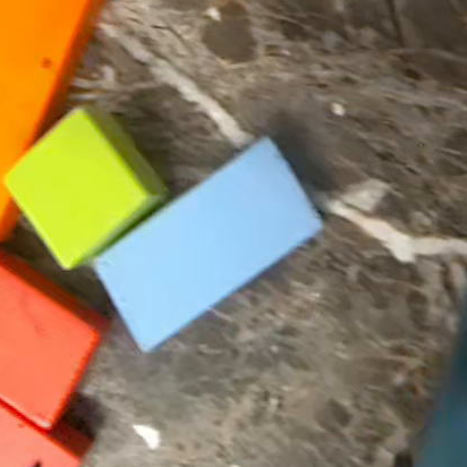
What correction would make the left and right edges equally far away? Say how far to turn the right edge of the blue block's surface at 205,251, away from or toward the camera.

turn it 7° away from the camera

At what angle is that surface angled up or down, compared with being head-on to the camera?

5° down

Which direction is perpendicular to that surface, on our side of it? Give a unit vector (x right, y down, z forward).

x=-0.08, y=0.06, z=-0.99

